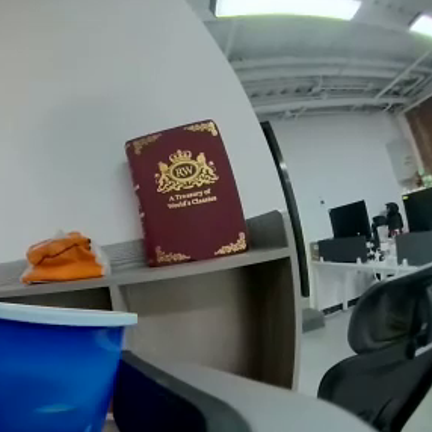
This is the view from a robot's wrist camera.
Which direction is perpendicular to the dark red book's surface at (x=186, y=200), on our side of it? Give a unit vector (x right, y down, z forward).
x=0.20, y=-0.15, z=-0.97

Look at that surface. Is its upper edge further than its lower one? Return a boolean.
True

